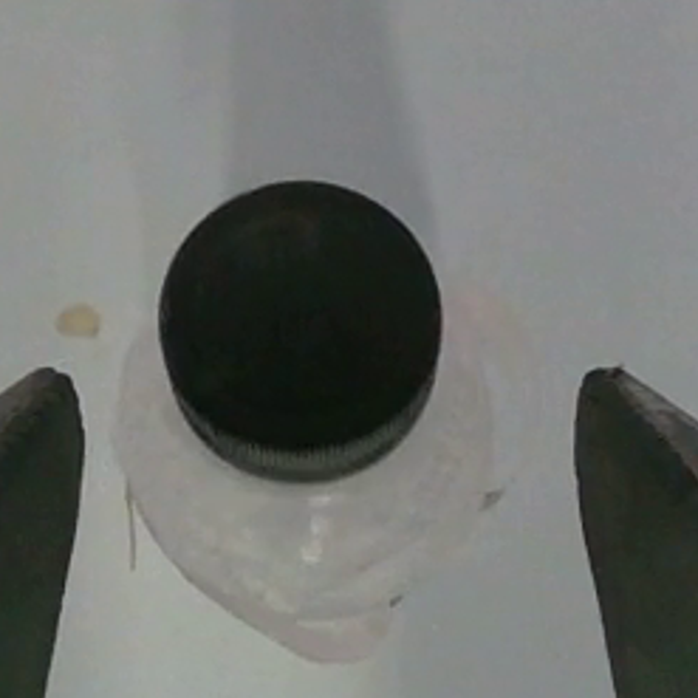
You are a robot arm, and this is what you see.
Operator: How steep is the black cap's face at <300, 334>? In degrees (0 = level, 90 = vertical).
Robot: 17°.
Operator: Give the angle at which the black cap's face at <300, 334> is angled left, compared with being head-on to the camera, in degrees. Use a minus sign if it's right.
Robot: -4
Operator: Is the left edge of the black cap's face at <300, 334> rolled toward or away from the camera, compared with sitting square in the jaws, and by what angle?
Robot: 6° toward the camera.
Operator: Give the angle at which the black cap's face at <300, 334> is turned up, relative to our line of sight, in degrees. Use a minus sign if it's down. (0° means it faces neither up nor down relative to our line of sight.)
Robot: -1
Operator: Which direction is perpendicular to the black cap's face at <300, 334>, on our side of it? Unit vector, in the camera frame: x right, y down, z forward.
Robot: [0.11, 0.03, -0.99]
